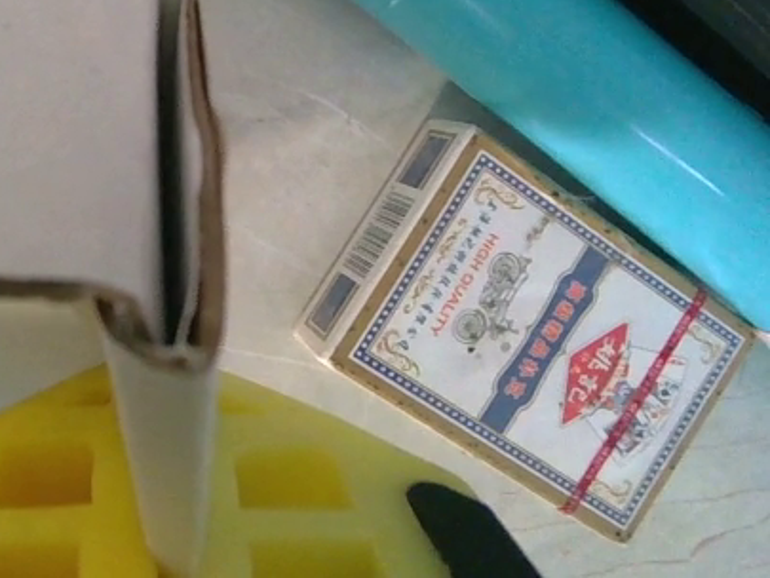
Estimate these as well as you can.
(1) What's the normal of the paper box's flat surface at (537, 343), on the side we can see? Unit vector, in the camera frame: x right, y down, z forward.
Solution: (0.43, 0.27, -0.87)
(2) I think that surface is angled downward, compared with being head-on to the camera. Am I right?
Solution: Yes
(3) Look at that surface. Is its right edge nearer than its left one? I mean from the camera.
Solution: No
